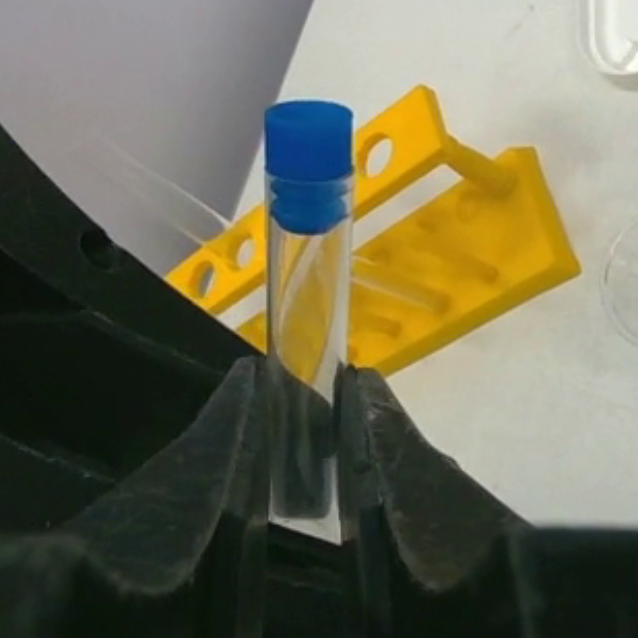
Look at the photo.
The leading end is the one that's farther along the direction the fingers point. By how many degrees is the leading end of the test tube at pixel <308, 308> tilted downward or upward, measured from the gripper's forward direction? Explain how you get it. Ends: upper <315, 101>; lower <302, 517>
Axis, lower to upper (right, down, forward): (0.03, -0.92, -0.39)
Fingers: (0.00, -0.80, 0.60)
Result: Upward by 60°.
